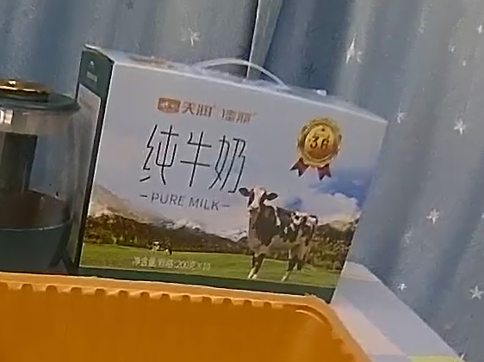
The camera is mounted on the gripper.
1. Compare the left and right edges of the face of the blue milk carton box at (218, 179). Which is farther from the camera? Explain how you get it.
Normal (right, down, forward): (0.40, 0.28, -0.87)
Result: The right edge.
